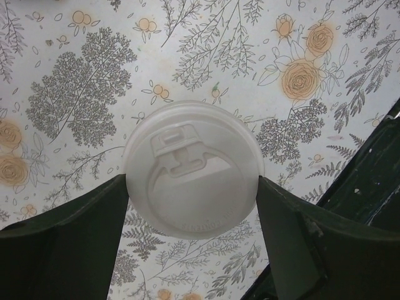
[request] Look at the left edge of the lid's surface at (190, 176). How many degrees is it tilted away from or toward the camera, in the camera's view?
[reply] 1 degree toward the camera
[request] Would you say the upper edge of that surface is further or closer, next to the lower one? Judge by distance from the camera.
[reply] closer
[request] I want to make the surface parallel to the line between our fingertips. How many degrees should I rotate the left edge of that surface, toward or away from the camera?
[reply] turn it 3 degrees away from the camera
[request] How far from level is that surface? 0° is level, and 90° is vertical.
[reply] 1 degree
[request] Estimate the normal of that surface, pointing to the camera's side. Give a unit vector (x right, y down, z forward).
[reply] (0.06, 0.31, -0.95)
